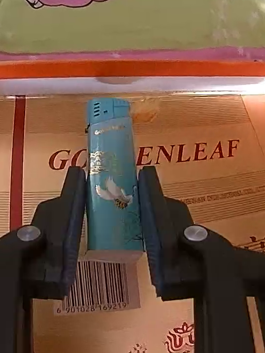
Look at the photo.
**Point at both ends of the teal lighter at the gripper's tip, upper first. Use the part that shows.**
(111, 98) and (114, 252)

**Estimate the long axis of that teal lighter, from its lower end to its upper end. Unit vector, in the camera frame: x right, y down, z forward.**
[-0.05, -0.90, 0.43]

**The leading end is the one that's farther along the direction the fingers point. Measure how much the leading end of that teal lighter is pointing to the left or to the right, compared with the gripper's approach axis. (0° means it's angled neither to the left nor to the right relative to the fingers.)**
to the left by 1°

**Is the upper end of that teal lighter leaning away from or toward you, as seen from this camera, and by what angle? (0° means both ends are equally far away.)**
away from me by 28°

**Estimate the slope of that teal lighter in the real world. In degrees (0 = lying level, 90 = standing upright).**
8°

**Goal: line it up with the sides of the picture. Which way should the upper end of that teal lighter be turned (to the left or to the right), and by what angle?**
turn it to the right by 1°

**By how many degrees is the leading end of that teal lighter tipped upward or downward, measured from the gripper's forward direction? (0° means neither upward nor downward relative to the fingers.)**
upward by 34°

